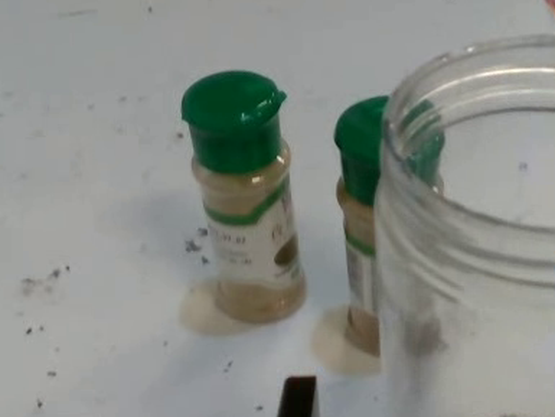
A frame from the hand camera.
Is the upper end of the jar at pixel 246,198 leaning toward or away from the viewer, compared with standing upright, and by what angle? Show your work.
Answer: Ends: upper 224,72; lower 267,321
Axis, lower to upper (right, down, forward): x=-0.11, y=-0.80, z=-0.59
Up: x=-0.12, y=-0.76, z=-0.64
Result: 4° away from the viewer.
